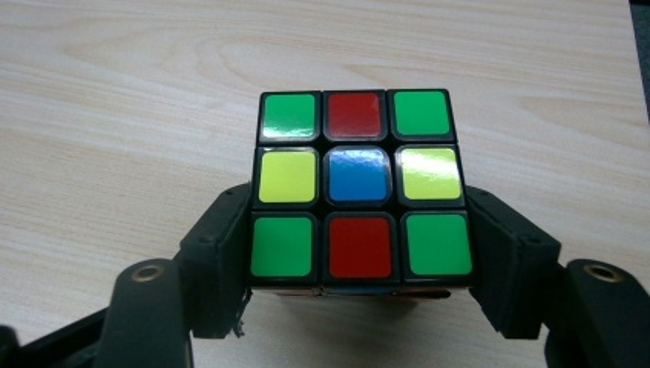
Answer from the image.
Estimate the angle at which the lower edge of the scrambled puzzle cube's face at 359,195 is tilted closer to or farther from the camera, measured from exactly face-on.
Closer by 21°
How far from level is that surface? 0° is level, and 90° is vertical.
0°
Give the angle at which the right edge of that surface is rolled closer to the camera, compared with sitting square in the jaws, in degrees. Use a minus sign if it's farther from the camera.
2
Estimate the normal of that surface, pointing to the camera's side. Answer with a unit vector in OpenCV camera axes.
(-0.03, -0.38, -0.92)
